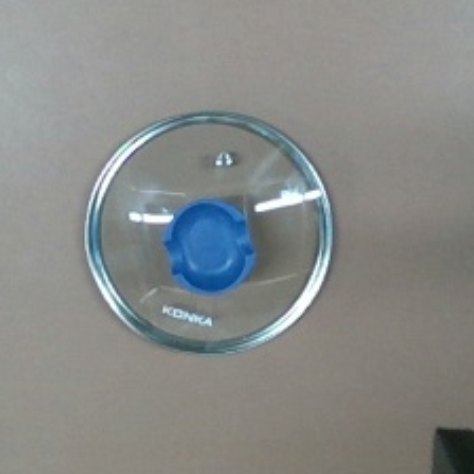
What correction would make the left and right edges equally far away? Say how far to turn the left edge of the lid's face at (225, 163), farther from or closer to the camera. Turn it farther from the camera by 1°
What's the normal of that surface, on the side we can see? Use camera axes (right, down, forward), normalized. x=0.03, y=0.15, z=-0.99
